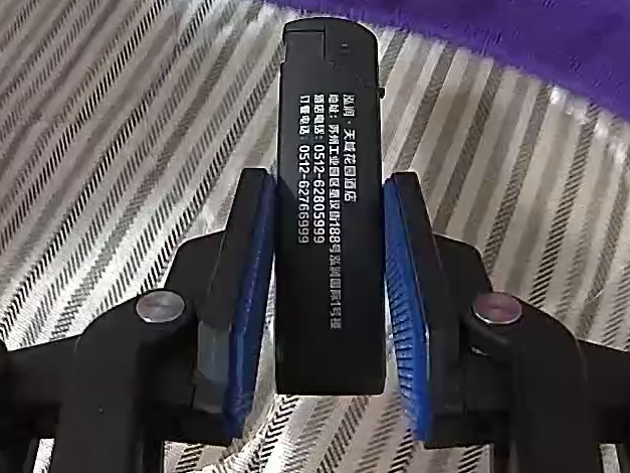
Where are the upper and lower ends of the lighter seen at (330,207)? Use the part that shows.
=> (332,17) and (328,396)
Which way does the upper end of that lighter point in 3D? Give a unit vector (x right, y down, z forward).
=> x=0.02, y=-0.99, z=0.15
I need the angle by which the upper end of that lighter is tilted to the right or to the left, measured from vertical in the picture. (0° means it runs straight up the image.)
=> to the right by 1°
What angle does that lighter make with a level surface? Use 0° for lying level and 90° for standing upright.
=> 5°
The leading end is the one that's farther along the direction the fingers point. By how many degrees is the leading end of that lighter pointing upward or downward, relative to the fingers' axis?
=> upward by 48°
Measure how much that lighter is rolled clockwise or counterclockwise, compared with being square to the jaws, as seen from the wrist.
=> clockwise by 1°
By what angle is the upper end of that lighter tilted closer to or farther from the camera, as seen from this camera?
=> farther from the camera by 12°
